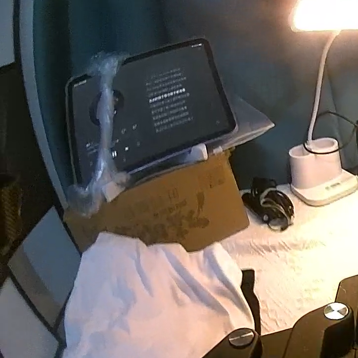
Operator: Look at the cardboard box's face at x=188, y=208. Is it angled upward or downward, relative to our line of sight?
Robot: Downward
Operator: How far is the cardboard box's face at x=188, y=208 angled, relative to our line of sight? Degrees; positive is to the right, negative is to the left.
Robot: 13
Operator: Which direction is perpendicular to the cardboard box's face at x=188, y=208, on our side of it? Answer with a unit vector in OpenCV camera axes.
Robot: [0.15, 0.38, -0.91]
